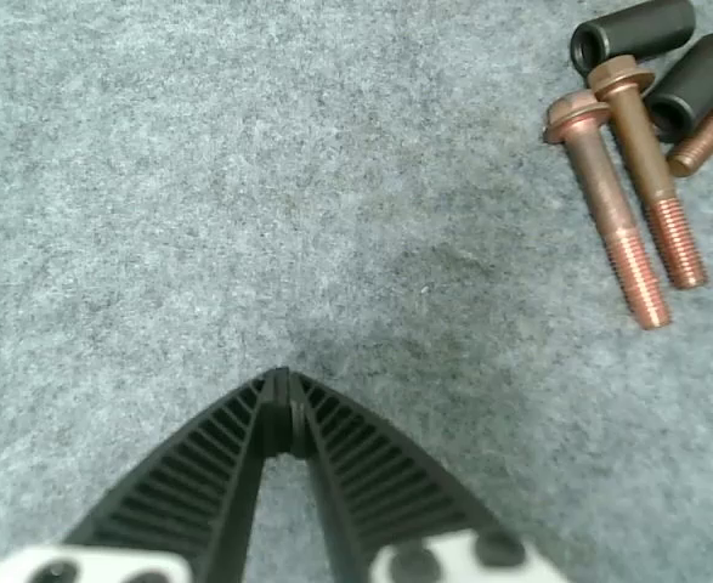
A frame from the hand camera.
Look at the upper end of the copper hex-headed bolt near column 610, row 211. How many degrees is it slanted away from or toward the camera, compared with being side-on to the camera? 12° away from the camera
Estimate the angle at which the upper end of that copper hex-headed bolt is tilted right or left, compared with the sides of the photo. 22° left
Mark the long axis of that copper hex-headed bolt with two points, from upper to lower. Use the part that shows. column 563, row 97 and column 657, row 327
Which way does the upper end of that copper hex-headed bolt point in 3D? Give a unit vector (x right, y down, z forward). [-0.27, -0.94, 0.21]
